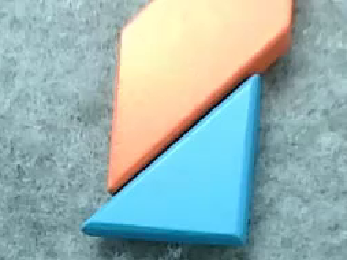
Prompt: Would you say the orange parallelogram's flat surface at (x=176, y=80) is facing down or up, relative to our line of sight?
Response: up

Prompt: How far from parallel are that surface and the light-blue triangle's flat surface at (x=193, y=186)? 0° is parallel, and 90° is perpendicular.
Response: 5°

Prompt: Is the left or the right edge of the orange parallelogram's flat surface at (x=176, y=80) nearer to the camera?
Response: the right edge

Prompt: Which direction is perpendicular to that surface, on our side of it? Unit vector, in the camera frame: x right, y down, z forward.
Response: (-0.16, -0.32, -0.94)

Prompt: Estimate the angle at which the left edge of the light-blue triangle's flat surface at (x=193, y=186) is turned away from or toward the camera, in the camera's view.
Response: away from the camera by 7°

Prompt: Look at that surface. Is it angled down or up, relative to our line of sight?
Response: up

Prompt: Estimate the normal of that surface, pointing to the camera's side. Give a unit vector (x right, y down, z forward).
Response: (-0.15, -0.39, -0.91)

